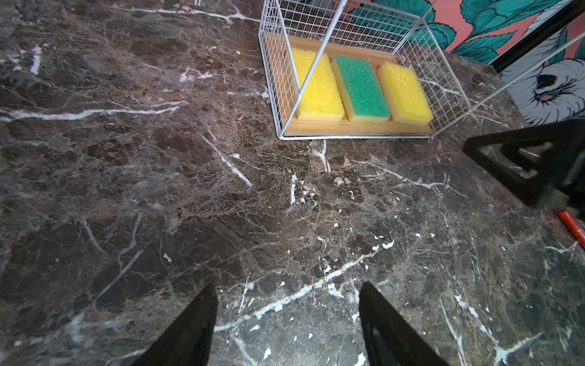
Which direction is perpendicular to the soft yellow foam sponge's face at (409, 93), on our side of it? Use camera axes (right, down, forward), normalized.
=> (0.28, -0.39, -0.88)
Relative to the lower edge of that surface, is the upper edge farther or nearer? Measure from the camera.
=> Farther
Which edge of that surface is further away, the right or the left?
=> Right
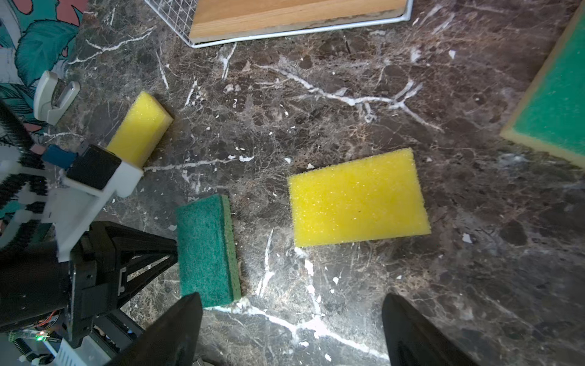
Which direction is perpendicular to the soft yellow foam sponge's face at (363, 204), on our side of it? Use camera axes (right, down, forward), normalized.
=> (-0.35, -0.18, -0.92)
